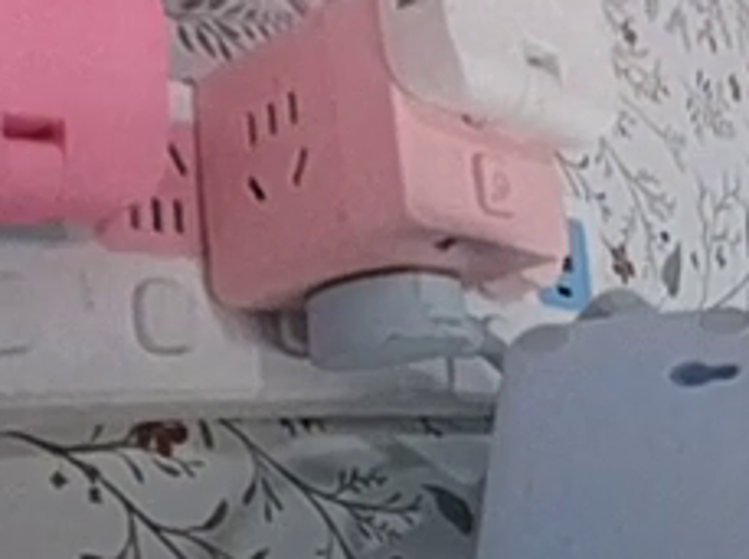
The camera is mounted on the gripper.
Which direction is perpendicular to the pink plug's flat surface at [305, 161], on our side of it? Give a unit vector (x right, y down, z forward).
[-0.65, 0.07, -0.76]
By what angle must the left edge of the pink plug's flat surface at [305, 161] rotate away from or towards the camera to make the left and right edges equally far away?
Turn it 44° towards the camera.
